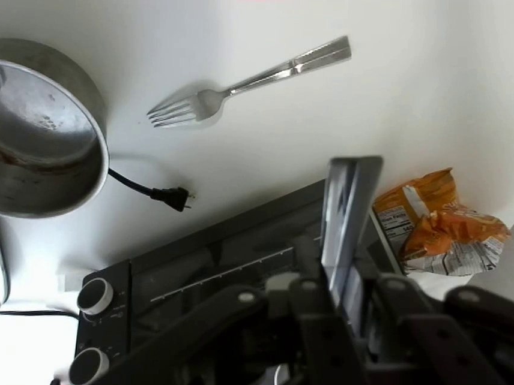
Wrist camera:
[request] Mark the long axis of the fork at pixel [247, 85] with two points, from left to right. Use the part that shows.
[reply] [151, 124] and [349, 44]
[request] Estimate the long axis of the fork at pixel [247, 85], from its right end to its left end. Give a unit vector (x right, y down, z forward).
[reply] x=-0.93, y=0.35, z=0.06
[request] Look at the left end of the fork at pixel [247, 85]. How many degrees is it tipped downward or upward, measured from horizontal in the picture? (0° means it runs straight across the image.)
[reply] downward by 22 deg
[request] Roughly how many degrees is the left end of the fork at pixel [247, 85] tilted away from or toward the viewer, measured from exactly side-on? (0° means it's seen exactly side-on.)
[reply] 0 deg
